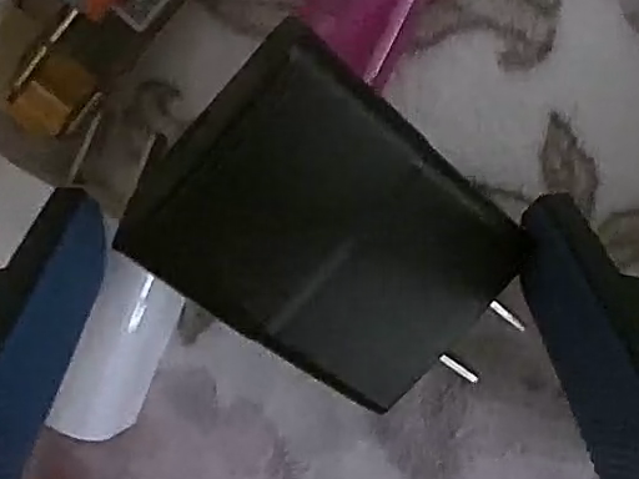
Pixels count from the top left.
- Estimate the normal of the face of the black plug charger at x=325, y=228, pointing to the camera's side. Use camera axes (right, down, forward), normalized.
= [0.15, 0.39, -0.91]
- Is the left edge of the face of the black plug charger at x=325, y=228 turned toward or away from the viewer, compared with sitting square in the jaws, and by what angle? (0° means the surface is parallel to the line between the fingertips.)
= toward the viewer by 7 degrees
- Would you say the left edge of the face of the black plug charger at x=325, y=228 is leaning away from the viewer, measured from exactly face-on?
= no
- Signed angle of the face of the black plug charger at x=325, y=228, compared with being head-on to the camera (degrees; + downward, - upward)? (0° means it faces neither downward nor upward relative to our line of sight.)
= 22
